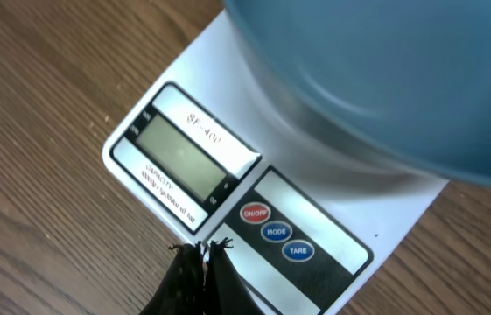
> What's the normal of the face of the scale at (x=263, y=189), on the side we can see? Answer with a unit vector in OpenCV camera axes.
x=0.00, y=-0.07, z=-1.00
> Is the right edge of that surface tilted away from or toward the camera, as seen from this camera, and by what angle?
away from the camera by 4 deg
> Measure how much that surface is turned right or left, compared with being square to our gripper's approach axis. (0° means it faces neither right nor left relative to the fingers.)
left by 8 deg
